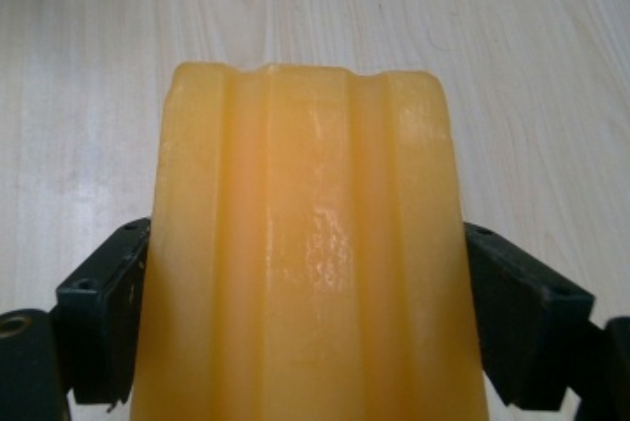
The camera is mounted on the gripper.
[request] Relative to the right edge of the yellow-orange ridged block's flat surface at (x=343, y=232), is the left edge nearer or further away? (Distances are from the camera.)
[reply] Nearer
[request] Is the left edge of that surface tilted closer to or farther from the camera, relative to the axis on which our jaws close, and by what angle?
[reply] 0 deg
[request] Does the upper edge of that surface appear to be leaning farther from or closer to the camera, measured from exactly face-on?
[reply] Farther
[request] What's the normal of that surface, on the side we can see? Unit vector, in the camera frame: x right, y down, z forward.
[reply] [0.14, -0.24, -0.96]
